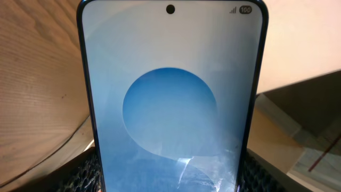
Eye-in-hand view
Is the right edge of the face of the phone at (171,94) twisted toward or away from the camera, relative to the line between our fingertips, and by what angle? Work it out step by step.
Normal (right, down, forward): (-0.04, 0.30, -0.95)
Line between the fingertips: (1.00, 0.01, -0.01)
Result: 2° toward
